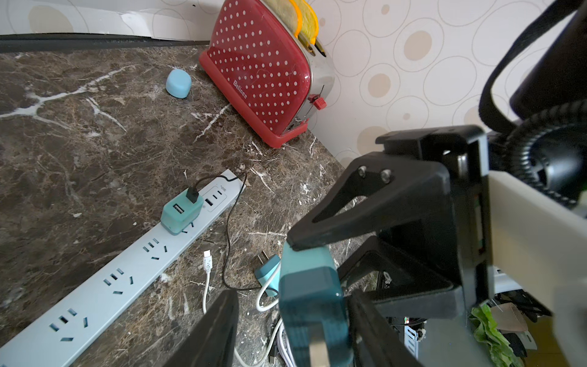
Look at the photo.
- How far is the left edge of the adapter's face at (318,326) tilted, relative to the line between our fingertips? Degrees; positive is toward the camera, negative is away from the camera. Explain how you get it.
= Normal (right, down, forward): x=-0.02, y=0.28, z=-0.96
Line between the fingertips: x=1.00, y=0.00, z=0.01
Result: -2
